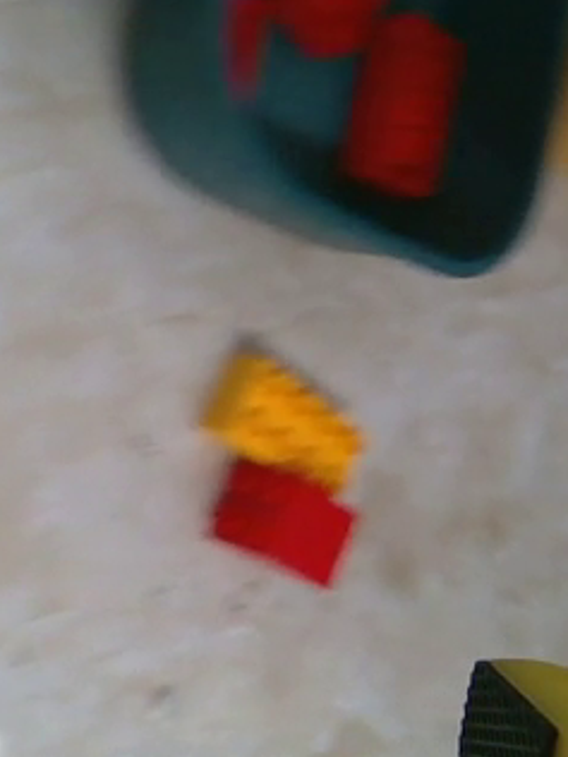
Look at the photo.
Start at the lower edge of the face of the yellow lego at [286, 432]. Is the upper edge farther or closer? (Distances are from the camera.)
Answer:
Closer
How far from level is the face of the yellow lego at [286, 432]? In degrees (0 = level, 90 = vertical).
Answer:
3 deg
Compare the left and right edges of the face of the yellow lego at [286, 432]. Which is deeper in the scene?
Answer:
The right edge
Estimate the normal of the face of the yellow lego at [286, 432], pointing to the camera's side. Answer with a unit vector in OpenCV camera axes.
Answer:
x=0.65, y=0.09, z=-0.75
